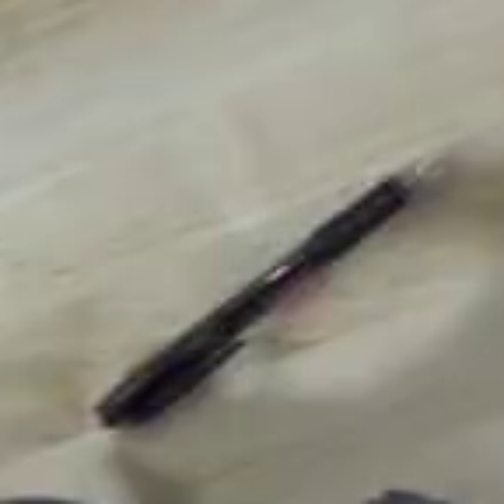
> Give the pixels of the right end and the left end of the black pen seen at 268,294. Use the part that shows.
438,153 and 107,427
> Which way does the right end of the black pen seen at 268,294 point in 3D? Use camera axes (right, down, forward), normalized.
x=0.77, y=-0.64, z=-0.02
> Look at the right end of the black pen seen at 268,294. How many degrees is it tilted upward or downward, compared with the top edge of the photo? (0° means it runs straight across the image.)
40° up
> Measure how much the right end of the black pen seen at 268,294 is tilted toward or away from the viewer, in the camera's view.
2° toward
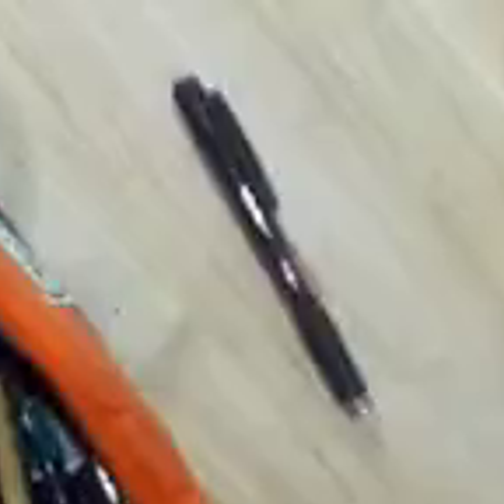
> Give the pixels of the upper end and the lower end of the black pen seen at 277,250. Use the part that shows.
187,75 and 363,417
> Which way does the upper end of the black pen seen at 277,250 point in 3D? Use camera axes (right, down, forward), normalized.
x=-0.47, y=-0.87, z=0.14
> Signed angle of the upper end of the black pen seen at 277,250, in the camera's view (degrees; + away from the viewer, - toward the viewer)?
7
